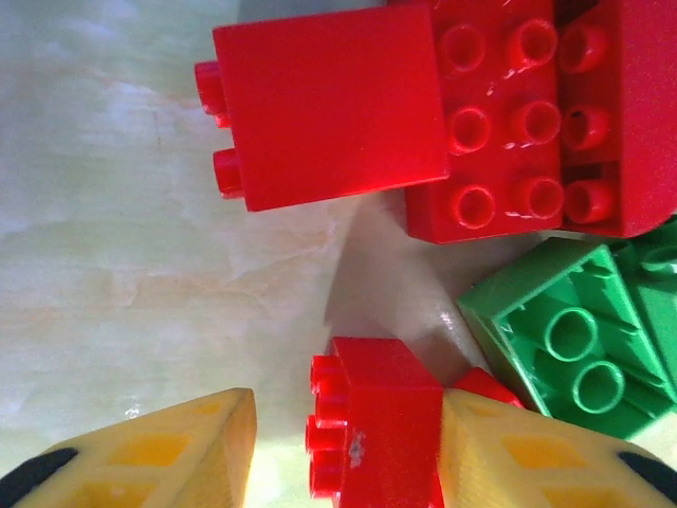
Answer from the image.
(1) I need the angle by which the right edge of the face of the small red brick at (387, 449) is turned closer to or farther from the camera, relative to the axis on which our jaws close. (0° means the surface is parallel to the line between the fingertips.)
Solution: 6° farther from the camera
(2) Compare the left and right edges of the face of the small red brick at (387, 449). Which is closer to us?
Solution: The left edge
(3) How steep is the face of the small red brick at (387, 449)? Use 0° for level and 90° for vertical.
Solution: 4°
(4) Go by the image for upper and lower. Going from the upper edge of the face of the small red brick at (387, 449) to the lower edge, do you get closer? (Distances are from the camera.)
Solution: Nope
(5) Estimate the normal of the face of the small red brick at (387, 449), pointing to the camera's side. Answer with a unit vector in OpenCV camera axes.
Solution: [0.10, 0.08, -0.99]
